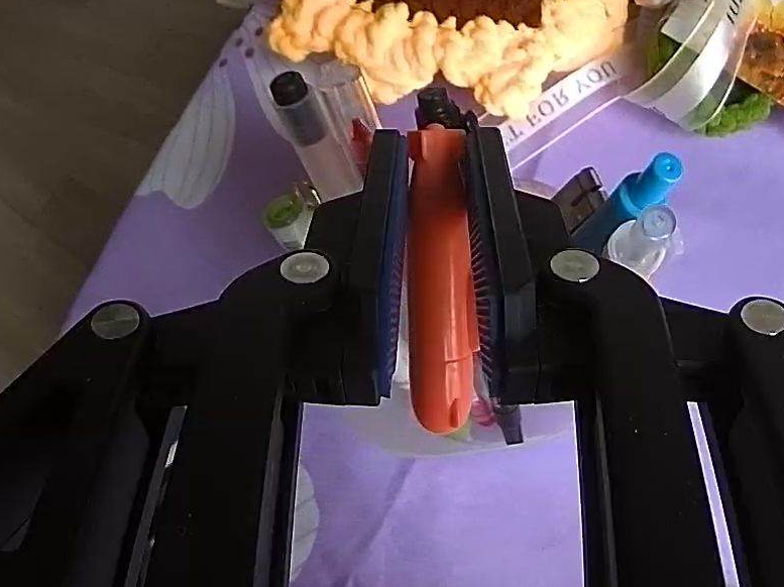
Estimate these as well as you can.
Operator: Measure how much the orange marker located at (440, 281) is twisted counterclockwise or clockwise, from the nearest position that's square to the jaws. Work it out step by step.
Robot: Ends: upper (435, 126); lower (445, 434)
Axis, lower to upper (right, down, forward): (-0.03, -0.99, -0.17)
Fingers: (0.06, -0.68, 0.73)
Result: CCW by 2°.
